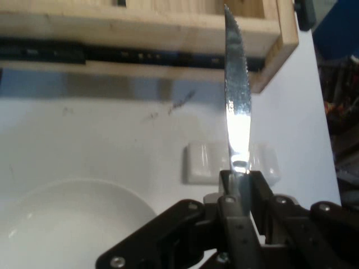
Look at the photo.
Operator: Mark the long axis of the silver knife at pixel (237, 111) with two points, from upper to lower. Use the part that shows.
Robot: (232, 4) and (243, 214)
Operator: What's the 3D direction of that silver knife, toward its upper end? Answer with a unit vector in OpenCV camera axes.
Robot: [0.01, -0.94, 0.34]
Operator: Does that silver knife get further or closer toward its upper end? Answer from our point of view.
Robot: further
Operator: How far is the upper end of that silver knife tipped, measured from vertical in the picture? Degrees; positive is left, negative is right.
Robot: 3
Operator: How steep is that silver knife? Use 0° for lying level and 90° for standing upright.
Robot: 3°
